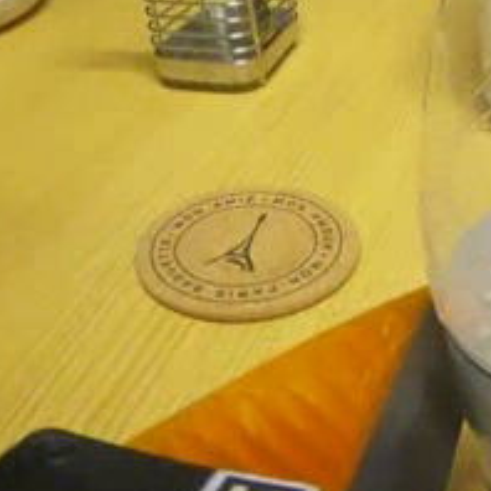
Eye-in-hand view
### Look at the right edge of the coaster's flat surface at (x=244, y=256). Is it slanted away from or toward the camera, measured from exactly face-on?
toward the camera

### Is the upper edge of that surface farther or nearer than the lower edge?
farther

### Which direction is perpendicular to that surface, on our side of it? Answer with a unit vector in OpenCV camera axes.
(-0.16, -0.78, -0.61)

